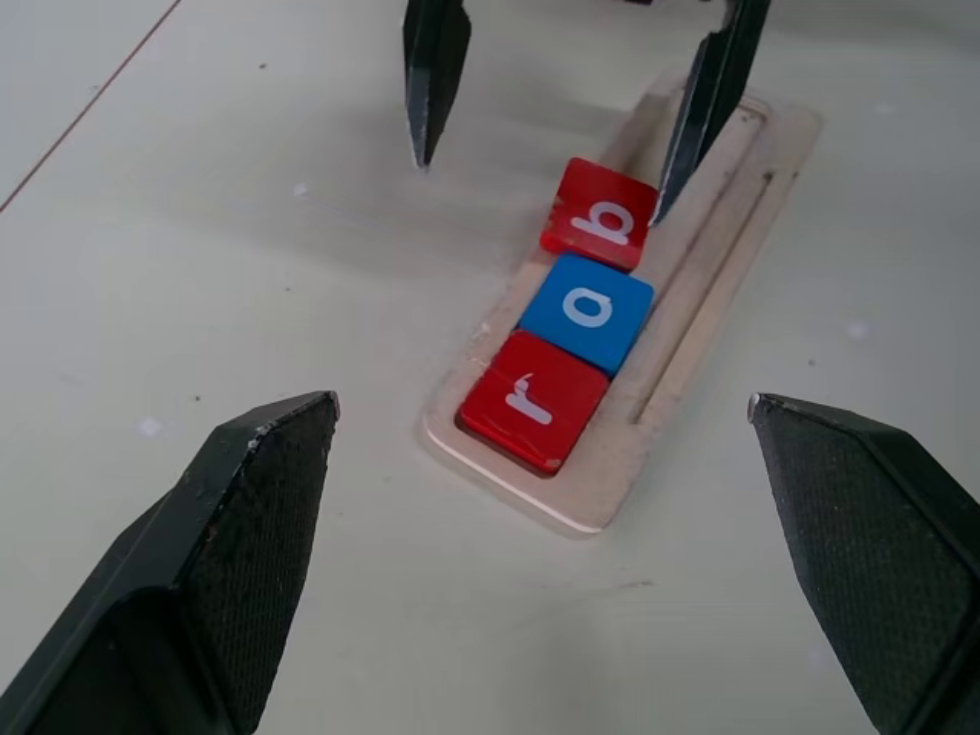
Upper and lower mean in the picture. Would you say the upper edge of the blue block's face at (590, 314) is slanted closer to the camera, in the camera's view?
No
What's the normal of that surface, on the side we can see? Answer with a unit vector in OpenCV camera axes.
x=0.03, y=-0.42, z=-0.91
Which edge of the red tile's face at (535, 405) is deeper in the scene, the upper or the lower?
Upper
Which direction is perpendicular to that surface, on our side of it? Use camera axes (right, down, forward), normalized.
x=0.01, y=-0.39, z=-0.92
